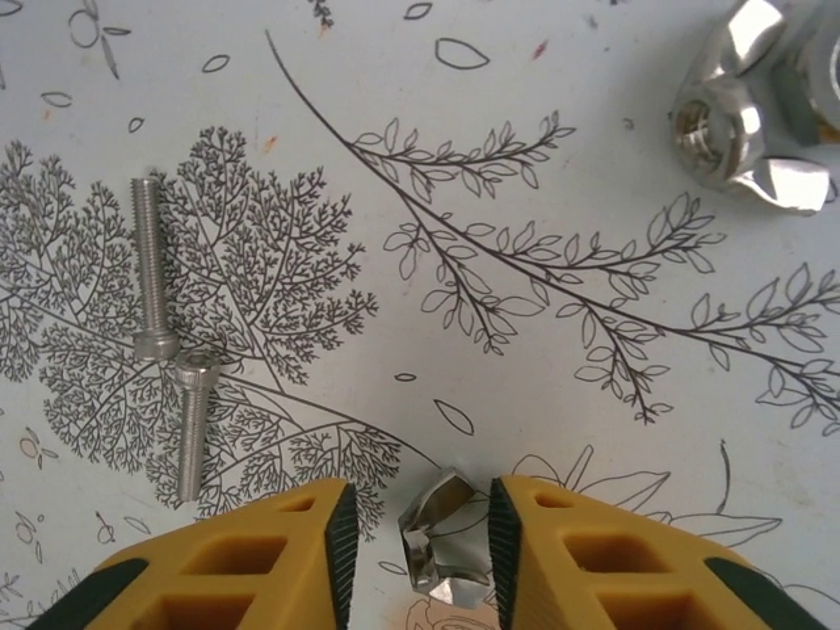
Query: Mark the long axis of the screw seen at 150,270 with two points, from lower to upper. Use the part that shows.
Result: 157,360 and 144,178
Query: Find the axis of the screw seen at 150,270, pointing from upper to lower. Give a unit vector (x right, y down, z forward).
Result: (-0.01, 0.99, 0.16)
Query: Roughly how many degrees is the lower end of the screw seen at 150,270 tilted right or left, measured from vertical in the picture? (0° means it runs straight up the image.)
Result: right by 4 degrees
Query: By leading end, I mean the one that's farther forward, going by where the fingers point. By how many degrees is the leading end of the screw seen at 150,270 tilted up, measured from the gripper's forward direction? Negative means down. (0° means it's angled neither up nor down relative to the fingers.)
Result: 73
